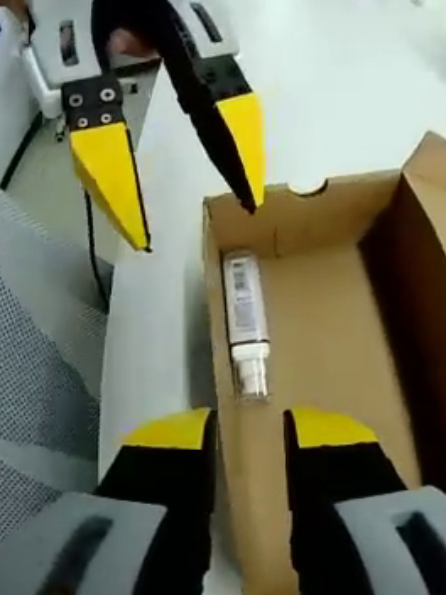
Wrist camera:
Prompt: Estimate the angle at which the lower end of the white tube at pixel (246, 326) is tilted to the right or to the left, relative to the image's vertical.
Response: Right by 6°.

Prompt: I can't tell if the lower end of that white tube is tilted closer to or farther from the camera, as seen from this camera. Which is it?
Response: Closer.

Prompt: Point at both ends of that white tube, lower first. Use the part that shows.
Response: (254, 401) and (238, 251)

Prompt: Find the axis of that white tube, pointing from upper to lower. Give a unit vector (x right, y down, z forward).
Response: [0.07, 0.91, -0.40]

